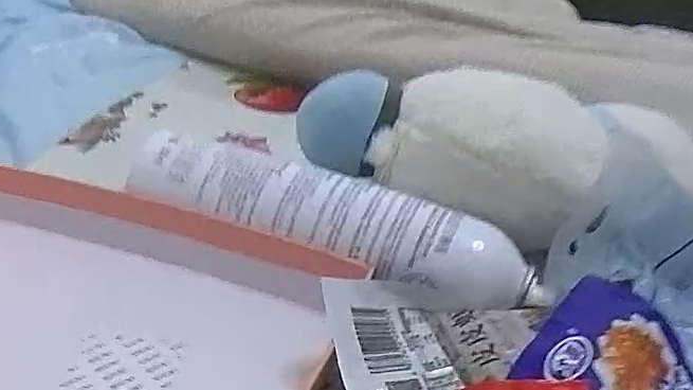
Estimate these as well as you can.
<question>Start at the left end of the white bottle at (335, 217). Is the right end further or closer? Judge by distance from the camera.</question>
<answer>closer</answer>
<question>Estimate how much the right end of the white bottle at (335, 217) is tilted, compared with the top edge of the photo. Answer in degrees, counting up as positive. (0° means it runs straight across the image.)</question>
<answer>-18</answer>
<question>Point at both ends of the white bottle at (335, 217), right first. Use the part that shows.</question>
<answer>(533, 290) and (136, 158)</answer>
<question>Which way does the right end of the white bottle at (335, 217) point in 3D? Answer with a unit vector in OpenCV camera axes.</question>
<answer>(0.92, 0.34, -0.21)</answer>
